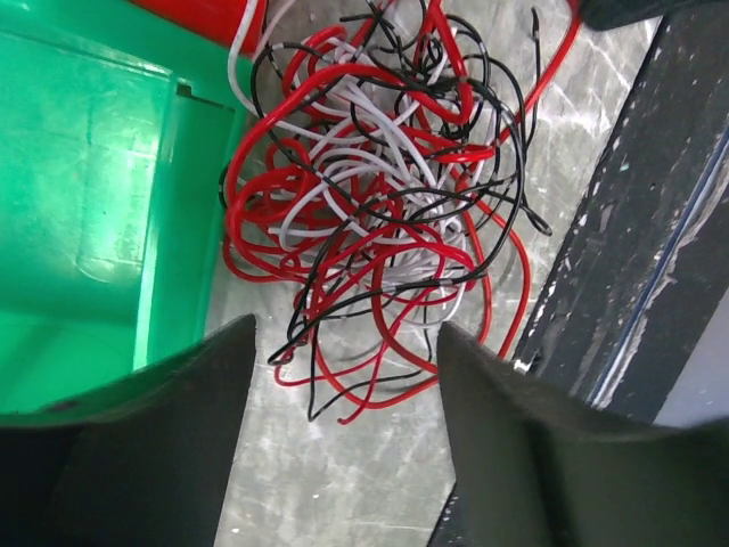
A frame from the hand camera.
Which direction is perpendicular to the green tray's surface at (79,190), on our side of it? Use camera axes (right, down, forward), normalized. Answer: x=0.27, y=0.31, z=-0.91
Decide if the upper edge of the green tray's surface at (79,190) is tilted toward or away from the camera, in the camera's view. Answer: Toward the camera.
